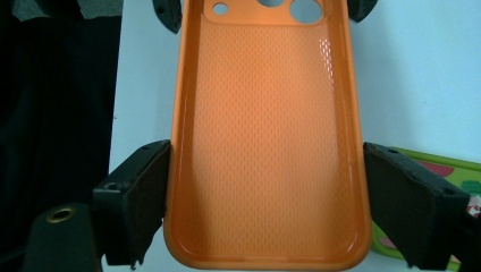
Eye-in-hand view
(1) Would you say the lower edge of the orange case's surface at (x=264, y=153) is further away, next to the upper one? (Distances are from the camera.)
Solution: No
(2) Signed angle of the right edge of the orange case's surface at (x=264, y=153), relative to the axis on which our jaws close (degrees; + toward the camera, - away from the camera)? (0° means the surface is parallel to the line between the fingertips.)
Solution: 1
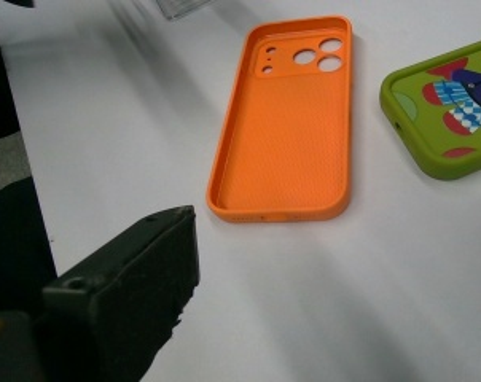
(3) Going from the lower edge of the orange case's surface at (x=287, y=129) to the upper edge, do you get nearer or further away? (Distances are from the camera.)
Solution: Further away
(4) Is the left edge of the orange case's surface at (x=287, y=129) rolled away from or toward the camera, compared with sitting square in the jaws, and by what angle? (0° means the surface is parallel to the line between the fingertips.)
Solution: Away by 10°
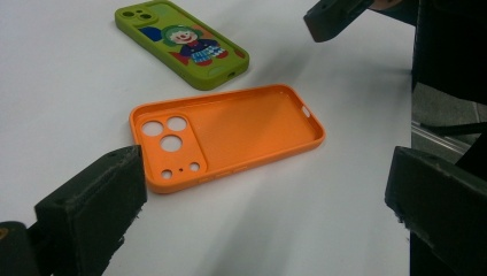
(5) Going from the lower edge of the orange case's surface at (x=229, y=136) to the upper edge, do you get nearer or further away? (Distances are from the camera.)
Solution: Further away
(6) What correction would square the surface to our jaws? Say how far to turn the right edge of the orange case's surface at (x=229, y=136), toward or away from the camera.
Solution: Turn it toward the camera by 11°
